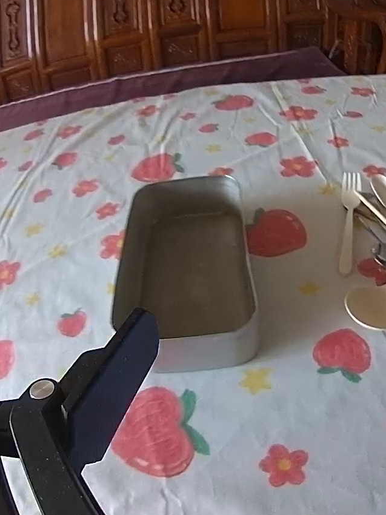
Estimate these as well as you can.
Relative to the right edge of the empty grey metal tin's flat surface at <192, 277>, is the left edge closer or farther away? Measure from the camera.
Farther away
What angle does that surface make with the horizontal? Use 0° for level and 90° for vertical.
1°
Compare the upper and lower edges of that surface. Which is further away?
The upper edge
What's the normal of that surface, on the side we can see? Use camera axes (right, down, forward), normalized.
x=-0.18, y=-0.67, z=-0.72
